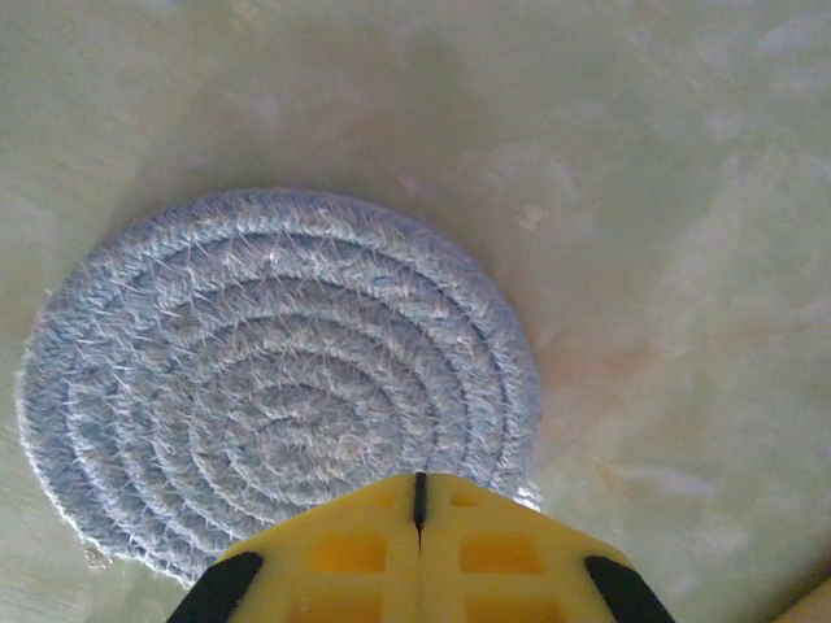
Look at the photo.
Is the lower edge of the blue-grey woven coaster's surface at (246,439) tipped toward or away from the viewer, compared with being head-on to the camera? Away
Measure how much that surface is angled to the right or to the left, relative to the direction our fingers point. 6° right
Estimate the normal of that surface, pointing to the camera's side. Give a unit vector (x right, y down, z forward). [0.08, 0.39, -0.92]
